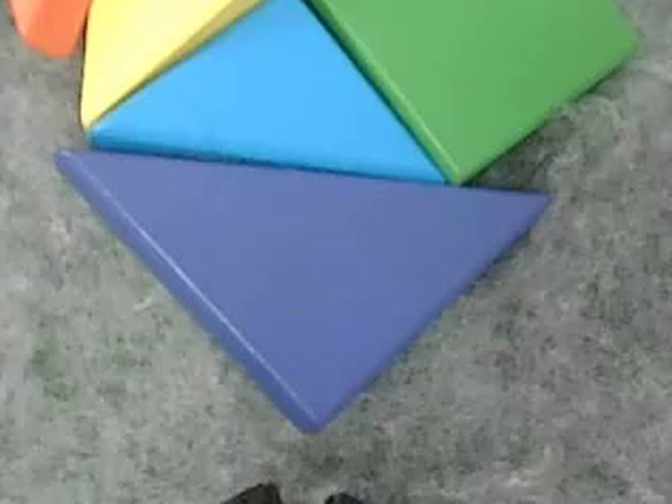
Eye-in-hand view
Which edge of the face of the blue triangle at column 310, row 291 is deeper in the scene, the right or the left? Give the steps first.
Normal (right, down, forward): [0.21, -0.23, -0.95]
Result: The right edge.
